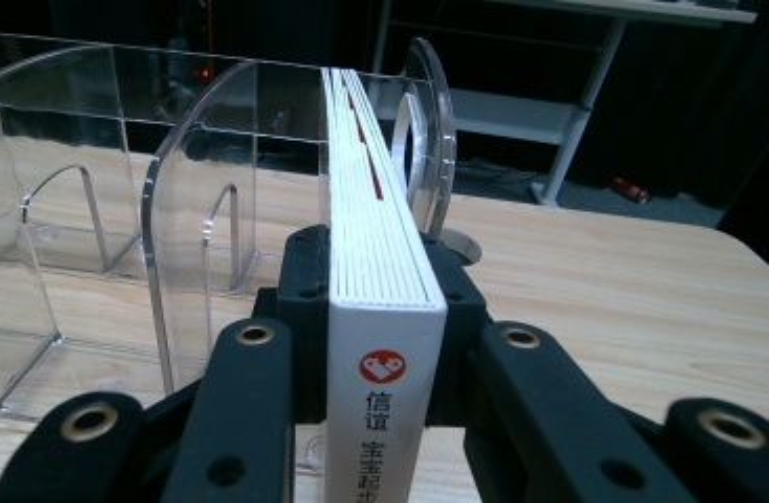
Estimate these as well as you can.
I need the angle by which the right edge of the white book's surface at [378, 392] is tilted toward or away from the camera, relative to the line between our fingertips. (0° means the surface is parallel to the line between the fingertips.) 2° away from the camera
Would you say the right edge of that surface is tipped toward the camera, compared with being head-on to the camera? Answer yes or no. No
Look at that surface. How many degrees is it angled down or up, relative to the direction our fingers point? 8° down
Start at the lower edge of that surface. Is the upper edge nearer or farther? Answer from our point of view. Nearer
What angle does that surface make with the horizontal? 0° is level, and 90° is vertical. 80°
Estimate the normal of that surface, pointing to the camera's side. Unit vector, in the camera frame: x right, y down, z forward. x=0.15, y=0.42, z=-0.89
